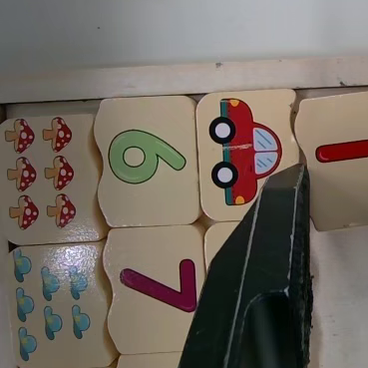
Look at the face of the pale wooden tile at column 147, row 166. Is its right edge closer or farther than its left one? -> closer
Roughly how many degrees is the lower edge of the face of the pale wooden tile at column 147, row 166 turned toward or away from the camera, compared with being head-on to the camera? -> 3° away from the camera
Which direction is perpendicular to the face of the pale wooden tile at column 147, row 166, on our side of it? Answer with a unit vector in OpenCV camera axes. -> [-0.33, 0.10, -0.94]
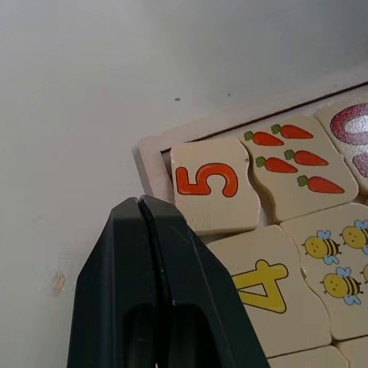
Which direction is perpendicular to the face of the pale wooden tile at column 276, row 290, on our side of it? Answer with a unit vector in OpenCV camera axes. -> [-0.06, -0.36, -0.93]
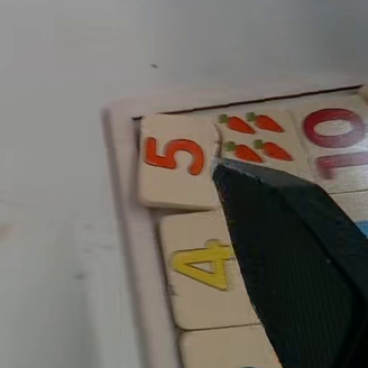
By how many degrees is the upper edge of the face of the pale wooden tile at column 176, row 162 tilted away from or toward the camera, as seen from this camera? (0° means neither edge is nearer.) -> 22° away from the camera
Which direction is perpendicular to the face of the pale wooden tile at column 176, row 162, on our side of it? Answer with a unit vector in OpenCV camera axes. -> [0.11, -0.32, -0.94]
